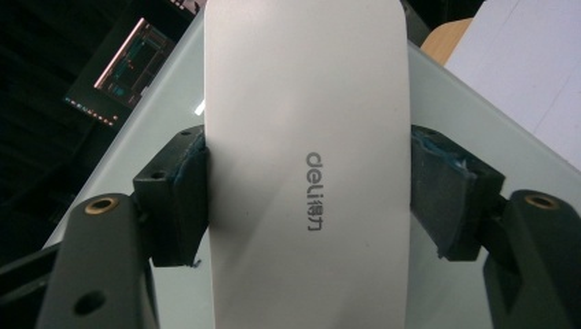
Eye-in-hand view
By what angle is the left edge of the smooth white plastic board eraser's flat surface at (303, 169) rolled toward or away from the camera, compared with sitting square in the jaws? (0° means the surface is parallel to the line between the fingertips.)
1° toward
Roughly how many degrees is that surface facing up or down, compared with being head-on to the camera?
4° down
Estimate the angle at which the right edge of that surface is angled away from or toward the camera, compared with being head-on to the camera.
4° away
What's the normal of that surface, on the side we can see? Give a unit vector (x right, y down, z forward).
x=0.02, y=0.05, z=-1.00
